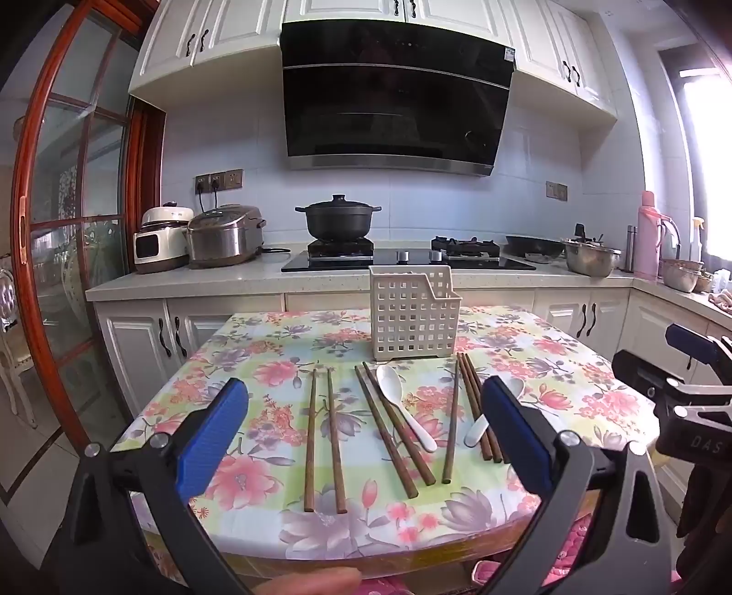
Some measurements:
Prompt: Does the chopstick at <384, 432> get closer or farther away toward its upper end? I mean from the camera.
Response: farther away

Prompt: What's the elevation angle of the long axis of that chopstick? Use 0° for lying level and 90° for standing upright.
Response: 0°

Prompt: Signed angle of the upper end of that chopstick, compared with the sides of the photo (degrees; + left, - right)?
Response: 24

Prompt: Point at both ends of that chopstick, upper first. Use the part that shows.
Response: <355, 365> and <414, 497>

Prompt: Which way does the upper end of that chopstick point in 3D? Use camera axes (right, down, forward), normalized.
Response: [-0.23, -0.27, 0.93]

